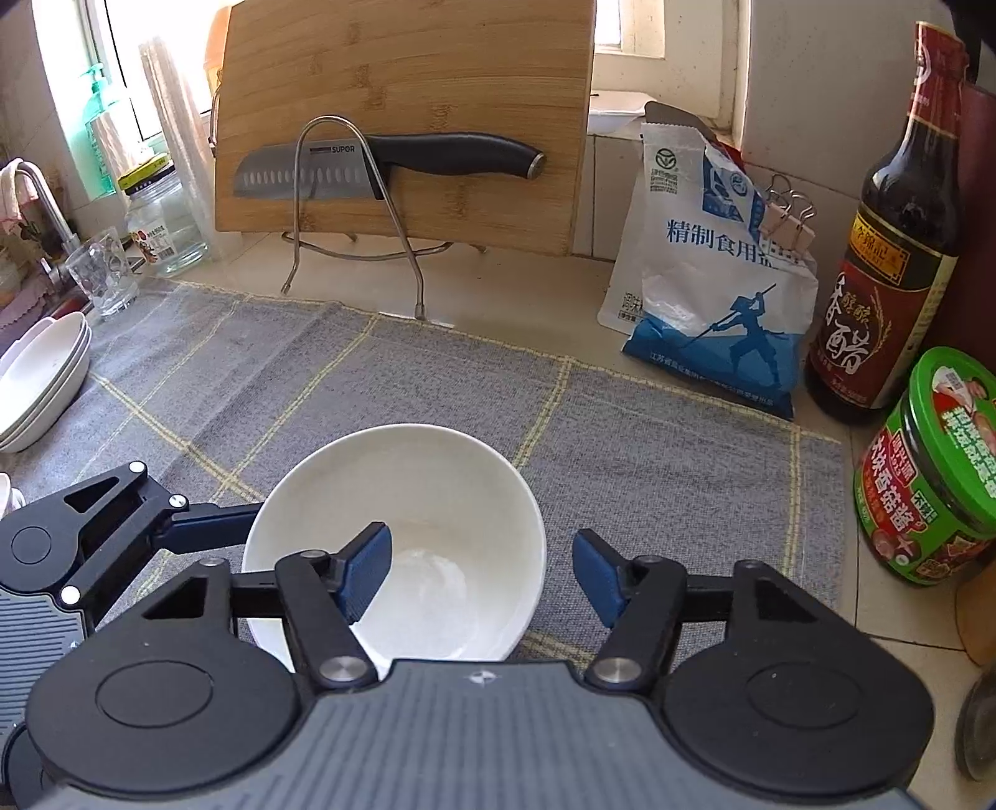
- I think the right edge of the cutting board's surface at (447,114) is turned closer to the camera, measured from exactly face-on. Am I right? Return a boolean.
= true
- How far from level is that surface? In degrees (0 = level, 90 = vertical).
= 67°
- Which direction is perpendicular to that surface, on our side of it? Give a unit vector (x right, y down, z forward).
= [-0.39, 0.37, -0.85]
